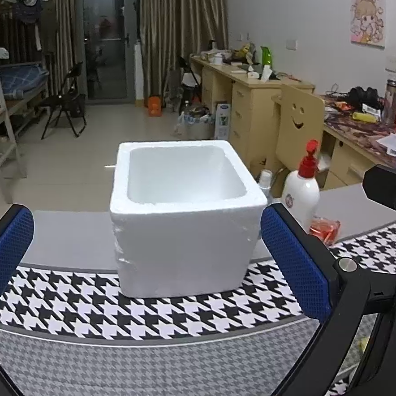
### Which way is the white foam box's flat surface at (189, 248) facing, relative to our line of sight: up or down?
Down

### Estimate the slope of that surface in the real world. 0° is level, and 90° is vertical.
90°

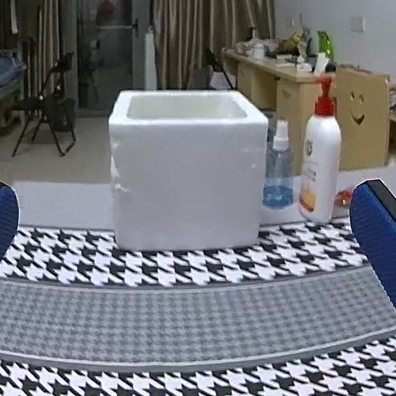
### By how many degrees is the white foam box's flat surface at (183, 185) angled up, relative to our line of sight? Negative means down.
-24

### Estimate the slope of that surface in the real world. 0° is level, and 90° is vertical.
89°

